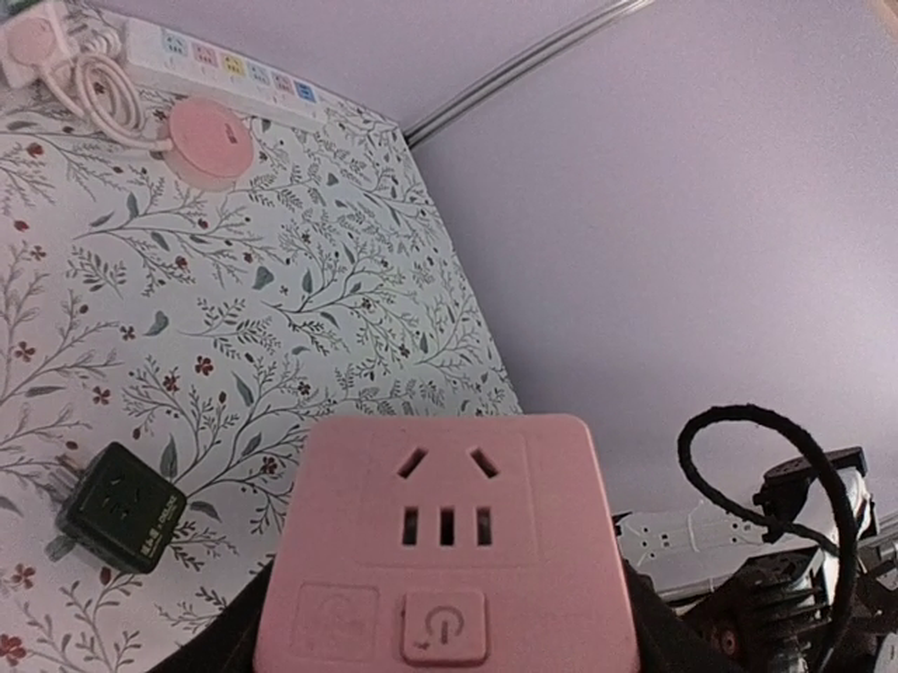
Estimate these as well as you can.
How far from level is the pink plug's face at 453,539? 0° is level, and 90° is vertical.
53°

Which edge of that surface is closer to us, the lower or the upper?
Lower

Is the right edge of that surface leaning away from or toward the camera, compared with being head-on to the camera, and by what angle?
2° away

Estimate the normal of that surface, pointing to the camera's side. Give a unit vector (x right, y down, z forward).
x=0.02, y=-0.81, z=-0.59

